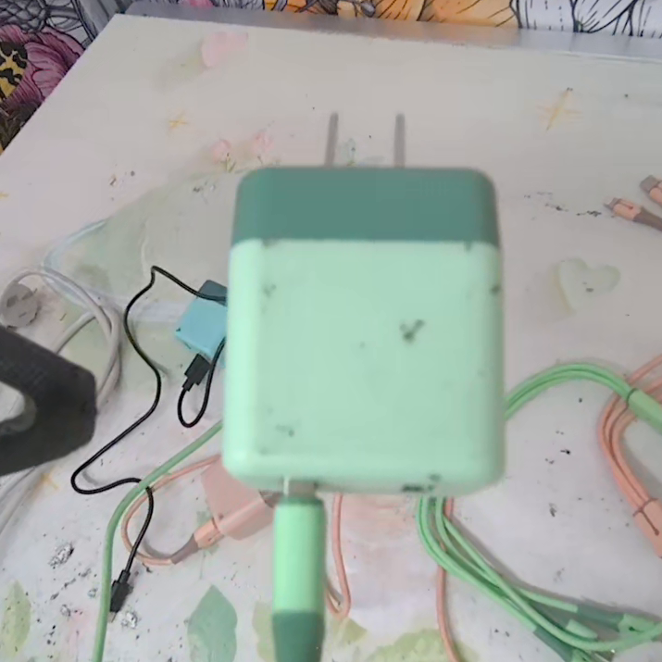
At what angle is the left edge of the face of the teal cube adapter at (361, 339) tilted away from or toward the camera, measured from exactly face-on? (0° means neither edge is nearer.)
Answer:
toward by 5°
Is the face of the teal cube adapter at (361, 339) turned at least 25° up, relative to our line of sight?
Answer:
no
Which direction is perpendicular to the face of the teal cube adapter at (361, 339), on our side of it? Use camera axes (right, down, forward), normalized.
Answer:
[0.04, -0.27, -0.96]
